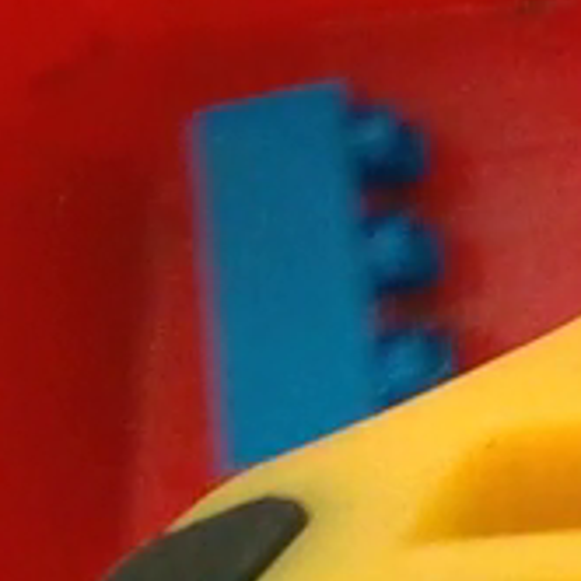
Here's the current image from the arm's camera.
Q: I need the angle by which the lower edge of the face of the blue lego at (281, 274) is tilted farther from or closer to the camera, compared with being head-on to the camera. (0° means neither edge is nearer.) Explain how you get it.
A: Normal (right, down, forward): [-0.30, -0.06, -0.95]
Result: closer to the camera by 4 degrees
